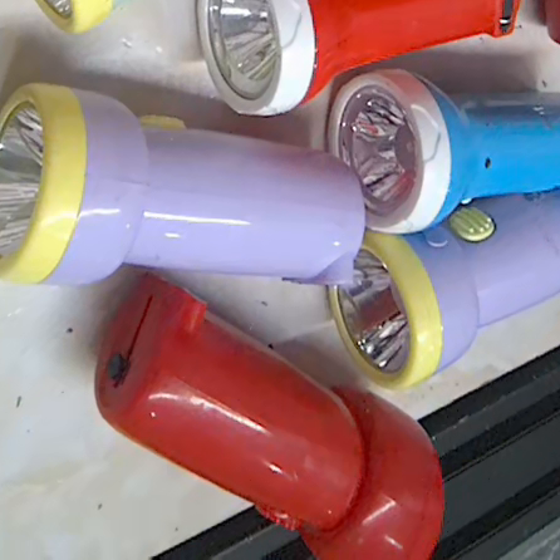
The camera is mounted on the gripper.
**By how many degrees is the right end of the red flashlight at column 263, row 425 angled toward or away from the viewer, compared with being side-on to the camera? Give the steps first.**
Ends: right column 444, row 511; left column 100, row 347
Axis, left to right (right, down, forward): x=0.72, y=0.32, z=0.62
Result: Away from the viewer by 41°

